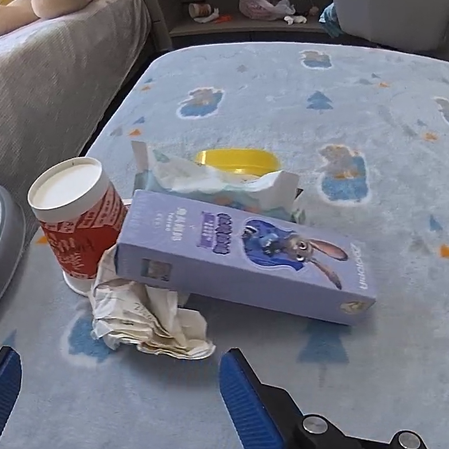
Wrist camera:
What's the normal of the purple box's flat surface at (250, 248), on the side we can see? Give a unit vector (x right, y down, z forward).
[0.23, -0.67, -0.71]

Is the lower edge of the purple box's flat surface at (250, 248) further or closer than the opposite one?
Closer

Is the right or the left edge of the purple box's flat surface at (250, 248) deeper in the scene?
Right

